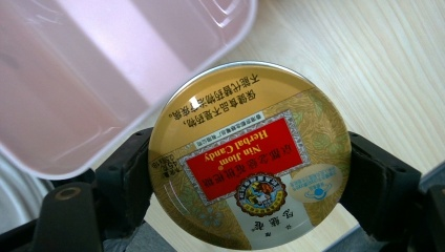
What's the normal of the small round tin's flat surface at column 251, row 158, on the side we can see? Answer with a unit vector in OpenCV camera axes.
(-0.01, 0.28, -0.96)
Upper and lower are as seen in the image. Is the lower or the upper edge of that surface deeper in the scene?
lower
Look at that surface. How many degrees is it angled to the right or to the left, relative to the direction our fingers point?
1° left
